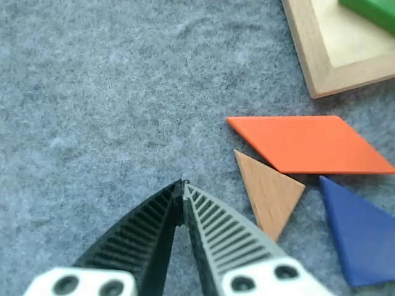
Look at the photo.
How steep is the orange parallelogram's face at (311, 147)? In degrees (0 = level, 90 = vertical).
1°
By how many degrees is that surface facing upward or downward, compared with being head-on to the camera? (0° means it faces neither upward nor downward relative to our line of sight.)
5° up
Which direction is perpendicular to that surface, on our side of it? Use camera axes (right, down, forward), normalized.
x=-0.12, y=-0.09, z=-0.99
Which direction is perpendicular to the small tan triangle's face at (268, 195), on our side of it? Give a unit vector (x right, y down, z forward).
x=-0.11, y=-0.08, z=-0.99
